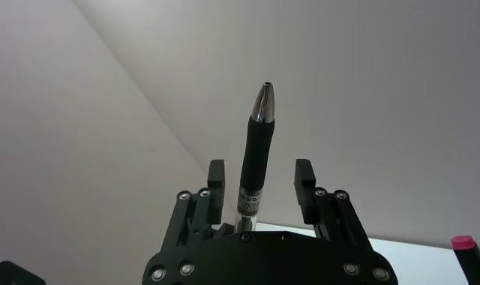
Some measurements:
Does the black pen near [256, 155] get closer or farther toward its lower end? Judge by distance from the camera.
Farther.
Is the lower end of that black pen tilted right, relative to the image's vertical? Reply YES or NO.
NO
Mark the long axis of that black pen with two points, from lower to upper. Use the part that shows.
[244, 232] and [268, 82]
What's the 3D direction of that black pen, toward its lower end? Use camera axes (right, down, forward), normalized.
x=-0.10, y=0.82, z=0.57
